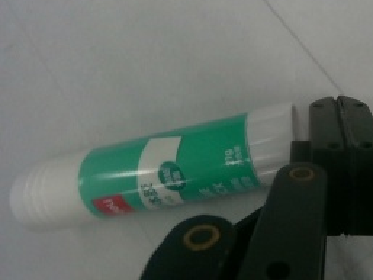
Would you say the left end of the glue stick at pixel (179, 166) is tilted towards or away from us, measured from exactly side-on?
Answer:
Away
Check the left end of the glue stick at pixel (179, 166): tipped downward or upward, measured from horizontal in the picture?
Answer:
Down
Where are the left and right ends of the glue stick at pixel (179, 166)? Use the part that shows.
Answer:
(11, 209) and (298, 135)
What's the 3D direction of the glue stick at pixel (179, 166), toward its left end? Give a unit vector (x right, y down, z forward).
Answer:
[-0.87, 0.23, 0.44]
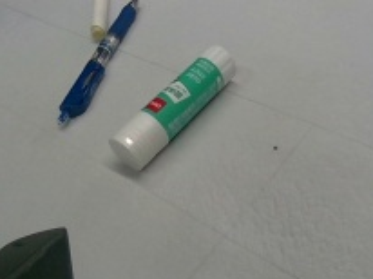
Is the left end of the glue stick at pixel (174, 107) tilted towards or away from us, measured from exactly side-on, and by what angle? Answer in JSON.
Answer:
{"direction": "towards", "degrees": 26}
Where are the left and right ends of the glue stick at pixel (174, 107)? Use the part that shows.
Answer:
(121, 159) and (228, 54)
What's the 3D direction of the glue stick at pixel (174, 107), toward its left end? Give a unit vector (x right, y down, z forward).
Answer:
[-0.64, 0.65, -0.40]
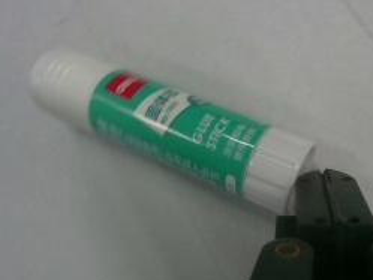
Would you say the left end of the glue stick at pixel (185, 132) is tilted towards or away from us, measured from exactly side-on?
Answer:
Away
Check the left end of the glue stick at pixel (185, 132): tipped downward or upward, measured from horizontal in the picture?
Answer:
Up
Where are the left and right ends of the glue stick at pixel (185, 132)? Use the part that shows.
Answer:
(33, 67) and (301, 182)
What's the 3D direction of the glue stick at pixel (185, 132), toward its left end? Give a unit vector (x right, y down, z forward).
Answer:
[-0.80, -0.35, 0.48]
